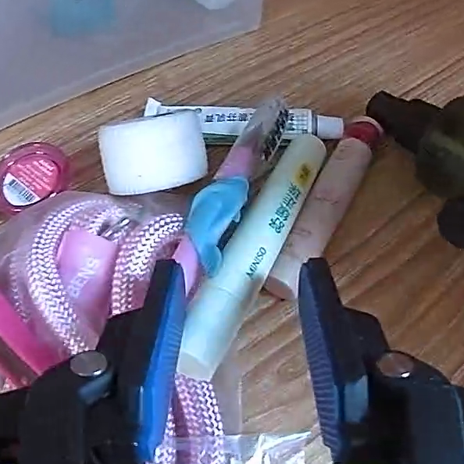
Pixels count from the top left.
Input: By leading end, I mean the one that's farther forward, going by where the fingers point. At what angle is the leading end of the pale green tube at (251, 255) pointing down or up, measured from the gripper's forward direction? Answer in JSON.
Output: {"direction": "up", "degrees": 24}
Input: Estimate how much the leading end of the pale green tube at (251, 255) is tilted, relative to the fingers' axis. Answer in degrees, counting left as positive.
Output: -25
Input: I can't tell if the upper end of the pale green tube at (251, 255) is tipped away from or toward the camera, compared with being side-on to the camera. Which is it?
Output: Away.
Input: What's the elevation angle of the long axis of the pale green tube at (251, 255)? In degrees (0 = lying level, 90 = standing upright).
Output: 12 degrees.
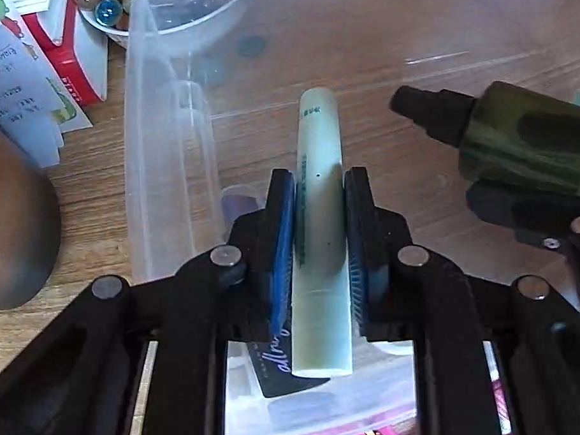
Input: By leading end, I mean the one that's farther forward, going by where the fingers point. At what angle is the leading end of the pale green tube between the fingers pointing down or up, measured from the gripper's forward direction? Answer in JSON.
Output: {"direction": "up", "degrees": 37}
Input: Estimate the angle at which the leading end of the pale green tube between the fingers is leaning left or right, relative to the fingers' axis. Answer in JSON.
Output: {"direction": "left", "degrees": 1}
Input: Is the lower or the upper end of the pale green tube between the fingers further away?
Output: The upper end.
